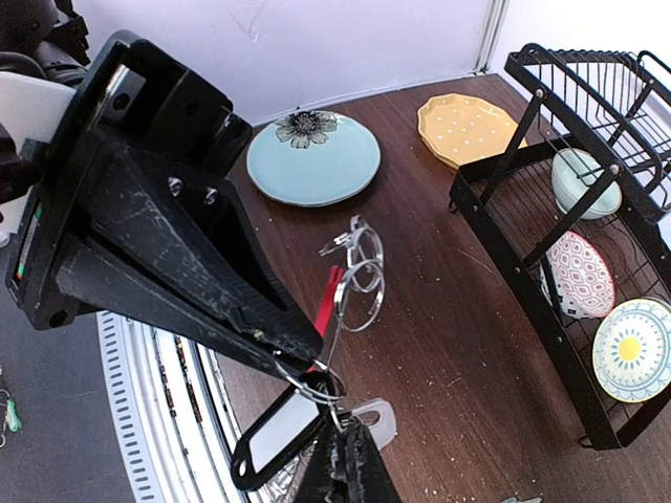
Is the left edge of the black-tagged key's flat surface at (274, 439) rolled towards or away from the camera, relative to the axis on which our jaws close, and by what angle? away by 36 degrees
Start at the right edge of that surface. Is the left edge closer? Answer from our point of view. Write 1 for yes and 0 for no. 0
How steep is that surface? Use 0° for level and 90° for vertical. 42 degrees
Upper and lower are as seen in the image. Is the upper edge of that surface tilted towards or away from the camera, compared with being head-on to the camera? away
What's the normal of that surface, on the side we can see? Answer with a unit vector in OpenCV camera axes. [-0.62, -0.59, -0.53]
